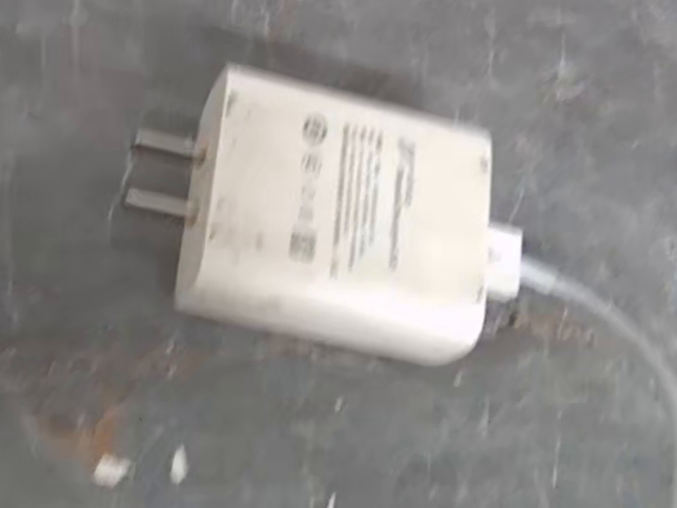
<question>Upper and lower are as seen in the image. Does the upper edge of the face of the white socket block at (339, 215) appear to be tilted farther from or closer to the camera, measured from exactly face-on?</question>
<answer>Farther from the camera</answer>
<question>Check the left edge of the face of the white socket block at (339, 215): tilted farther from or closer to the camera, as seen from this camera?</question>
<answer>Closer to the camera</answer>
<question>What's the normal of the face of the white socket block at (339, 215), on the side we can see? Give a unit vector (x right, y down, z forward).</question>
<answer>x=0.38, y=-0.26, z=-0.89</answer>
